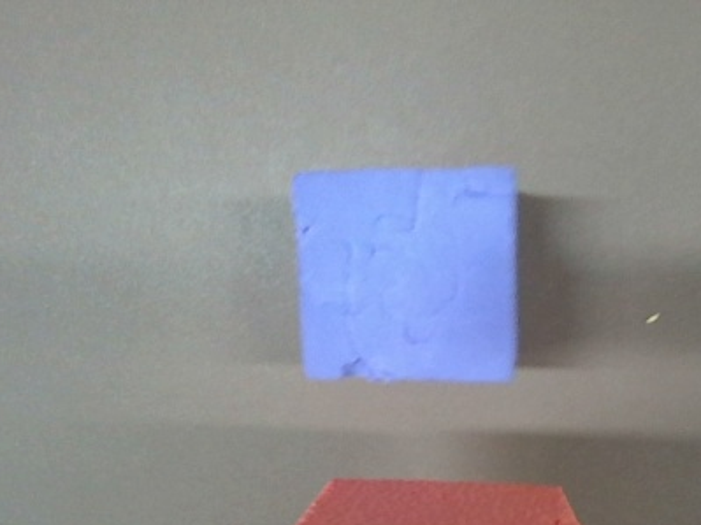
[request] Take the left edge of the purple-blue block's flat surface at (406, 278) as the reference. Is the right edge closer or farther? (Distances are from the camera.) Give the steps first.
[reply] Normal (right, down, forward): [-0.24, 0.02, -0.97]
Result: closer
